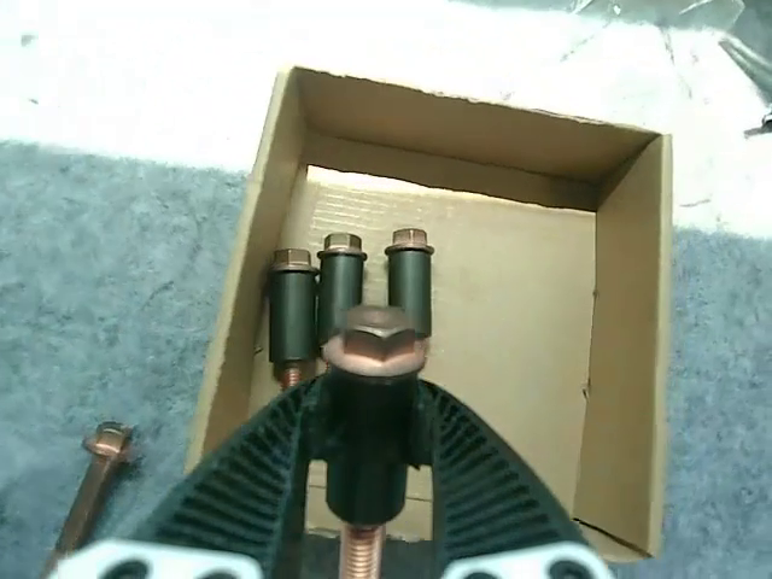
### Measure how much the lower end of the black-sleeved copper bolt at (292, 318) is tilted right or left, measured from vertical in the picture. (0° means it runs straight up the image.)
Left by 1°.

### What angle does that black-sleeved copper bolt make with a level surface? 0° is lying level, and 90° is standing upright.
5°.

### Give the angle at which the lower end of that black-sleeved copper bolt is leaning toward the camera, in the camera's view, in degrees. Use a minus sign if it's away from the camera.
4

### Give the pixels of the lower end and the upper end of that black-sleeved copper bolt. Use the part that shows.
(291, 388) and (294, 248)

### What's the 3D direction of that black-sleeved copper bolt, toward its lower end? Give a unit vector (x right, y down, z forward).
[0.00, 0.99, -0.12]

